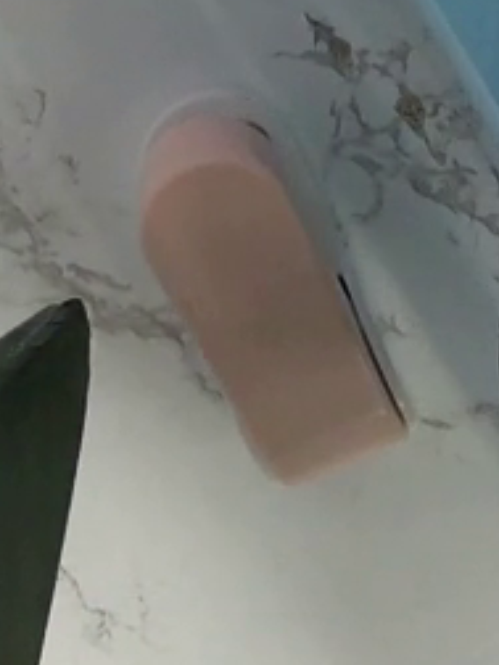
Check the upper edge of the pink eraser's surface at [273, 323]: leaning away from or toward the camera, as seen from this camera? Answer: toward
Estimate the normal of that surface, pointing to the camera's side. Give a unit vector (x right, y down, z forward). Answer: [0.09, 0.46, -0.88]
